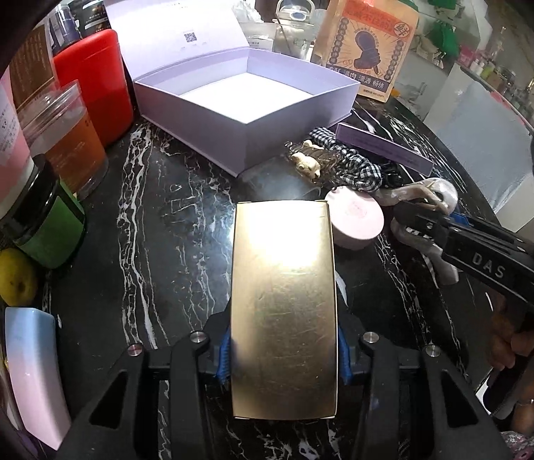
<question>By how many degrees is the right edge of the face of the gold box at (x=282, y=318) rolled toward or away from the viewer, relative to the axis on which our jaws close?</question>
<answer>Toward the viewer by 1°.</answer>
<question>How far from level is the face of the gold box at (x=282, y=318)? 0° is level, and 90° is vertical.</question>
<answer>12°.</answer>
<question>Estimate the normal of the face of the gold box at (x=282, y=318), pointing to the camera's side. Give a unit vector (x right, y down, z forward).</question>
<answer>[-0.06, -0.37, -0.93]</answer>
